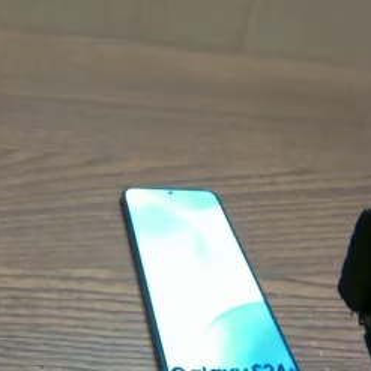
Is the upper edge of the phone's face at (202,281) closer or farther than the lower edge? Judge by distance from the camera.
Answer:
Farther.
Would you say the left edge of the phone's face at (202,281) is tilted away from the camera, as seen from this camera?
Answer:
No.
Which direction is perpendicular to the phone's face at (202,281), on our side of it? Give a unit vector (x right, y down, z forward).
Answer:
[0.24, -0.76, -0.60]
